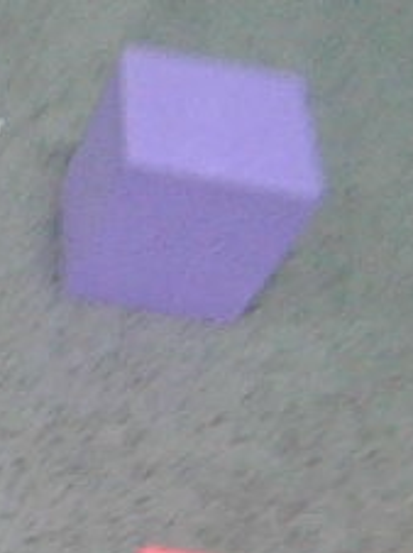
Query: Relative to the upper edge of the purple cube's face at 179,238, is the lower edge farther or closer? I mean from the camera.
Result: farther
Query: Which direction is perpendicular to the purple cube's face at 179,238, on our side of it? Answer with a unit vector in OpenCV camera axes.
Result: (0.09, 0.70, -0.71)
